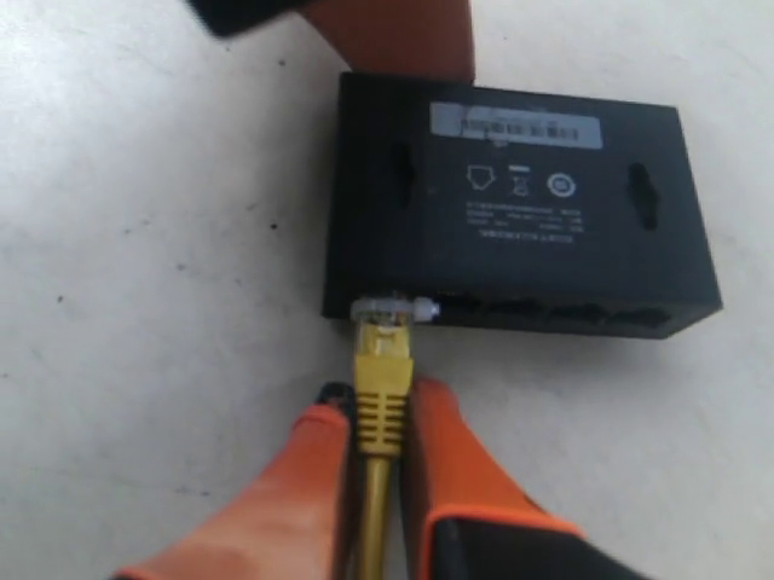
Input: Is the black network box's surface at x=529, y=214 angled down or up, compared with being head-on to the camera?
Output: up
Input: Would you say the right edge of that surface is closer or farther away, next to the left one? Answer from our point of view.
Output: farther away
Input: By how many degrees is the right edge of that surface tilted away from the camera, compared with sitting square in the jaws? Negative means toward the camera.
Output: 9
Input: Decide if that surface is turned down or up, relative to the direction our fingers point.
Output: up
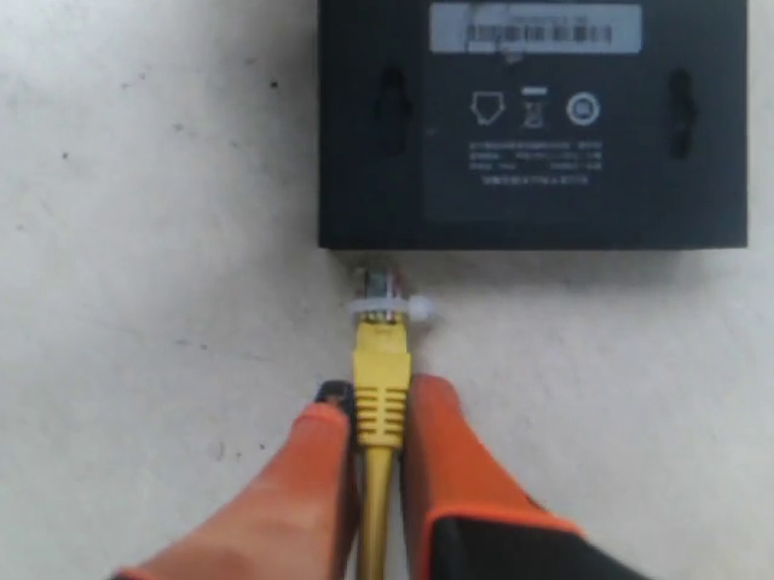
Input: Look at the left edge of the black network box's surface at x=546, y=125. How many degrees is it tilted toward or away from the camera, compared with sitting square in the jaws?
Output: 1° toward
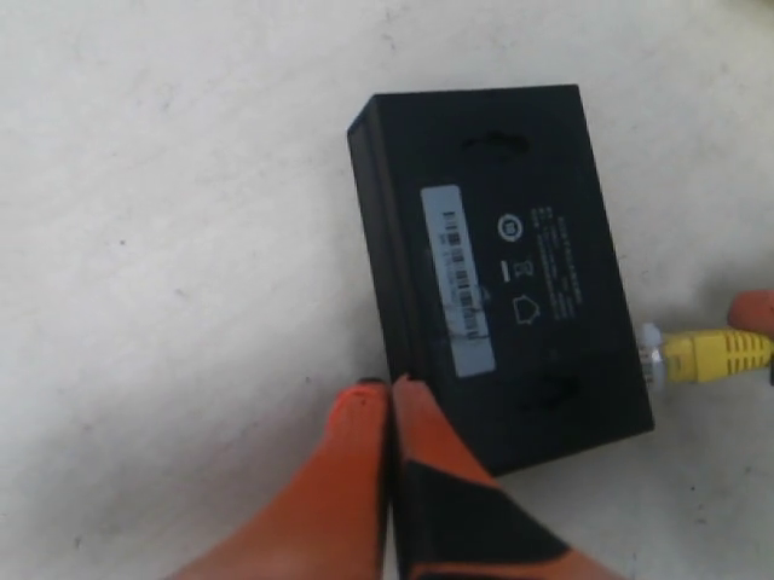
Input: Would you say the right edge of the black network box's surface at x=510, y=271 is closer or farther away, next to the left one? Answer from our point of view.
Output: farther away
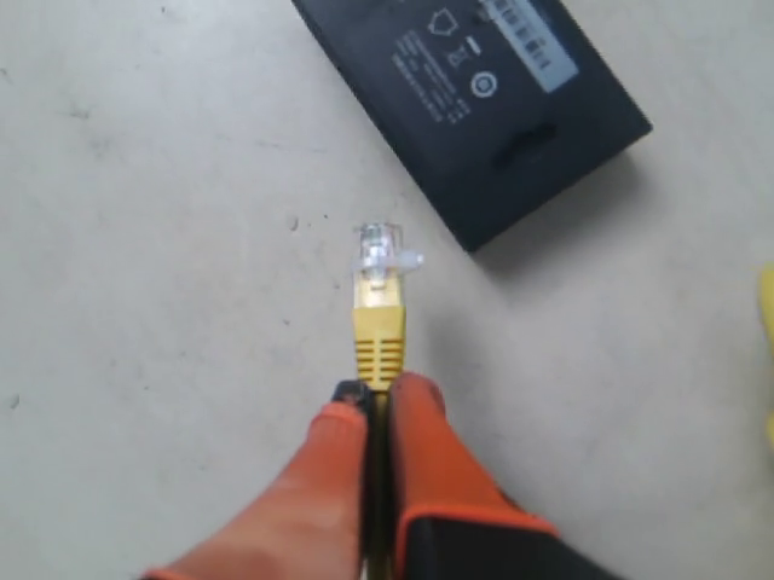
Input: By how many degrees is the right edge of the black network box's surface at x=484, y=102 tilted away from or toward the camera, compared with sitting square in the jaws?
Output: 7° toward
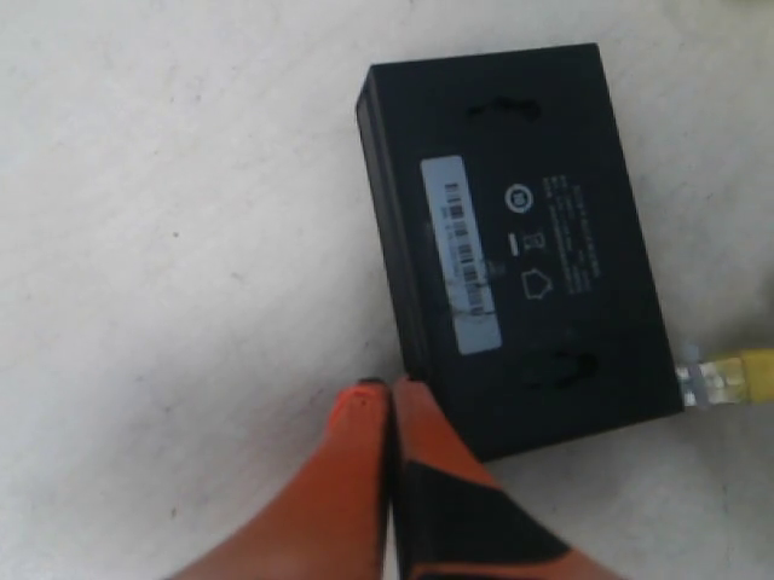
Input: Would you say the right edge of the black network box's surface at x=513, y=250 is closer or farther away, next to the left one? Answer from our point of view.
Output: farther away
